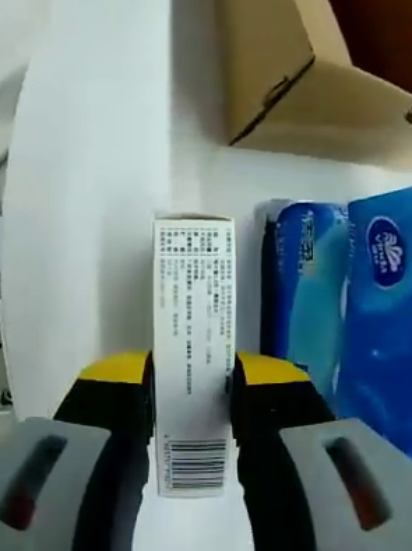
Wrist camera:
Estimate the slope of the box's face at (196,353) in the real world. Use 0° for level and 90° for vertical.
11°

